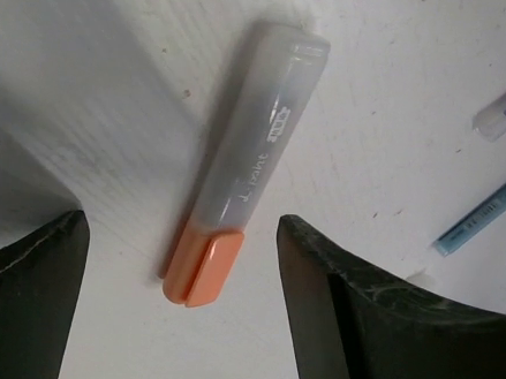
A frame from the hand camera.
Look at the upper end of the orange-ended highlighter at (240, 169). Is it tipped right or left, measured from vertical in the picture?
right
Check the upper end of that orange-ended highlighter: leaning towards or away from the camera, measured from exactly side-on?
towards the camera
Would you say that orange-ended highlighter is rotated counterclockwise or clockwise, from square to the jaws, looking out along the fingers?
clockwise
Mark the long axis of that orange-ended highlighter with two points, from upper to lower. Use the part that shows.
(300, 30) and (182, 305)
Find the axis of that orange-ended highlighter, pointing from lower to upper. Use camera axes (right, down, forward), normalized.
x=0.36, y=-0.79, z=-0.49
